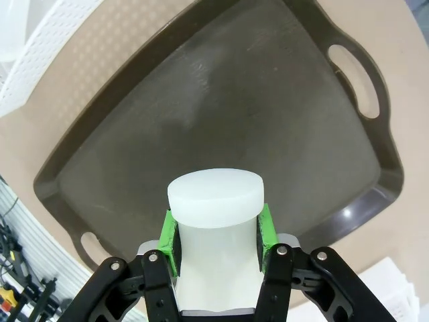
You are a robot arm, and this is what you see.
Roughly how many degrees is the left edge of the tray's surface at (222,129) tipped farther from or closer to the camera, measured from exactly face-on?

Farther by 3 degrees.

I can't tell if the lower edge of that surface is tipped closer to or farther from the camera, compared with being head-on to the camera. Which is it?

Farther.

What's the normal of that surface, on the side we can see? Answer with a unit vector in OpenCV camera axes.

(-0.08, 0.37, -0.92)

